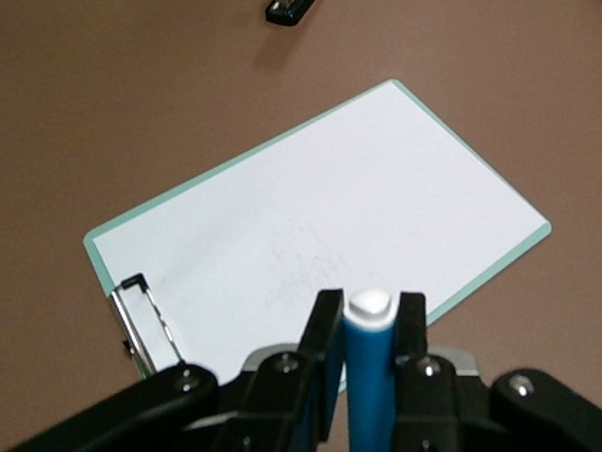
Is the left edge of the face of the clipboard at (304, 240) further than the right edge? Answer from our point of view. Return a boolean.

true

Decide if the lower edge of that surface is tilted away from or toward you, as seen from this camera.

toward

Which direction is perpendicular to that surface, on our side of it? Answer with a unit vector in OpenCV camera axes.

x=-0.13, y=-0.53, z=-0.84

